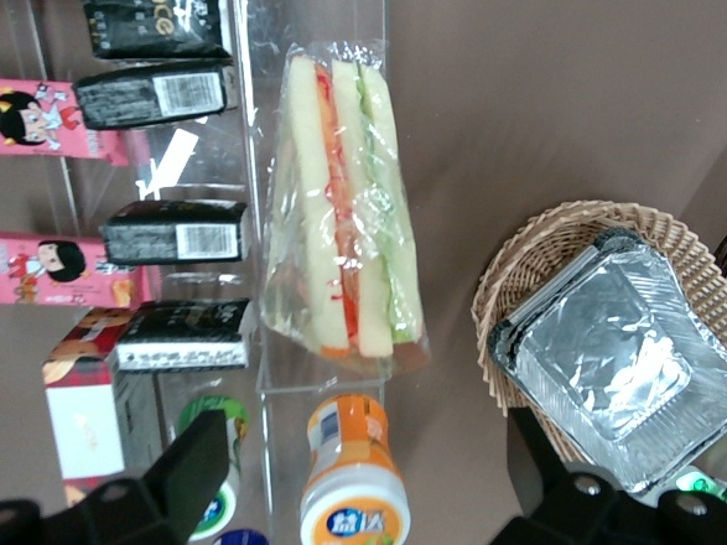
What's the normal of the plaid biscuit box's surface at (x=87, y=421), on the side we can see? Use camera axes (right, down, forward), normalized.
[0.10, 0.35, -0.93]
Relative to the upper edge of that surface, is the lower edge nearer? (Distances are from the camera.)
nope
